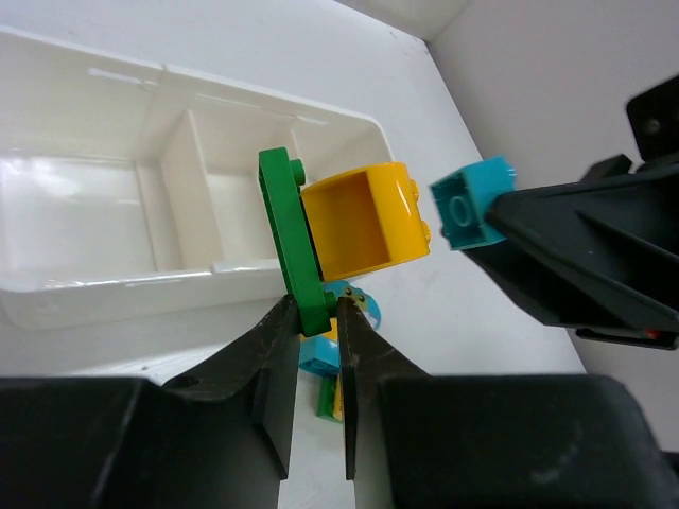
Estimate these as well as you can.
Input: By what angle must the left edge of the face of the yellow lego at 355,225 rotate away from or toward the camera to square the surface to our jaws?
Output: turn it toward the camera by 11°
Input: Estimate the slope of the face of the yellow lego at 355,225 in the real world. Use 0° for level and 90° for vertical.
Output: 57°
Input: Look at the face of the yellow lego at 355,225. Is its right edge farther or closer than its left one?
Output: closer
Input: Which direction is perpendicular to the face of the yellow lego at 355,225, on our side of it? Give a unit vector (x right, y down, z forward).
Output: x=-0.20, y=0.01, z=-0.98
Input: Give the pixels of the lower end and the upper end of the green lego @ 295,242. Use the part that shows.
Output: 320,333 and 270,149
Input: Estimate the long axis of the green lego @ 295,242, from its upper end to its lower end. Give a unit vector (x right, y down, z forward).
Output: x=0.26, y=0.96, z=-0.03
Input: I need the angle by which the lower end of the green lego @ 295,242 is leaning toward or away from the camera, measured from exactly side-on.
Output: toward the camera by 5°
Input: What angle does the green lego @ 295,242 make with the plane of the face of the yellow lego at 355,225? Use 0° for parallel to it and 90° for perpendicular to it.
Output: 0°
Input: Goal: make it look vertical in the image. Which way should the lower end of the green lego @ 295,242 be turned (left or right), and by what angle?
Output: turn it left by 15°
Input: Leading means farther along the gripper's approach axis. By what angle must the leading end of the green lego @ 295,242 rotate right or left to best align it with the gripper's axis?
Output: turn it right by 18°
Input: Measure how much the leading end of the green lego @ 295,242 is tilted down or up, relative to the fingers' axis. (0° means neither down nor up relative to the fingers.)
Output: up by 38°
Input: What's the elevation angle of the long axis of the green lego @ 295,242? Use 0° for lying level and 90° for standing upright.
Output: 12°
